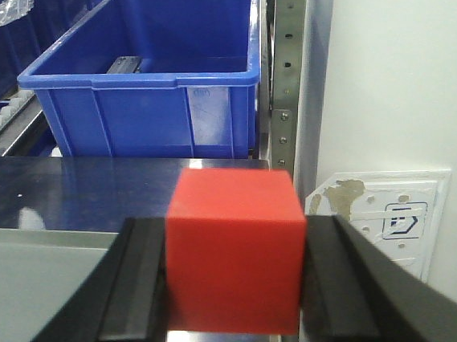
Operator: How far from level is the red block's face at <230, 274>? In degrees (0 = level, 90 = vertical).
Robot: 88°
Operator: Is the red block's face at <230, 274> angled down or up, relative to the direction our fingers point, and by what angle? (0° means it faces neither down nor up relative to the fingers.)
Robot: 4° down
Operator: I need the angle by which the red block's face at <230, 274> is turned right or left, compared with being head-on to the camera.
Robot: 4° right
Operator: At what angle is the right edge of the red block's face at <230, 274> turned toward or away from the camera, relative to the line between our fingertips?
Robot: 3° away from the camera
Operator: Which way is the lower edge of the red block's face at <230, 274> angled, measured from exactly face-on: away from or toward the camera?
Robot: away from the camera
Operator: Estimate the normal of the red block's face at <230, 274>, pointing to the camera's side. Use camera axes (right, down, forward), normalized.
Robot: x=0.05, y=0.50, z=-0.86
